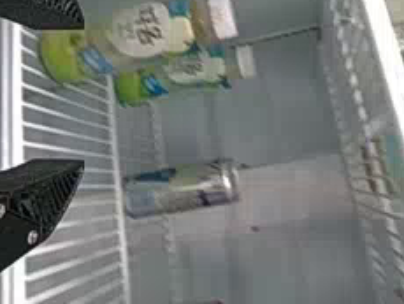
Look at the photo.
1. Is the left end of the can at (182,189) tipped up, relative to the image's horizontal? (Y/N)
N
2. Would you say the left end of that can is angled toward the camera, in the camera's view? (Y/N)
N
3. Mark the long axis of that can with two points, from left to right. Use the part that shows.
(124,198) and (238,180)
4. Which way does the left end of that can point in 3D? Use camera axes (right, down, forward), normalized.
(-0.97, 0.16, 0.20)
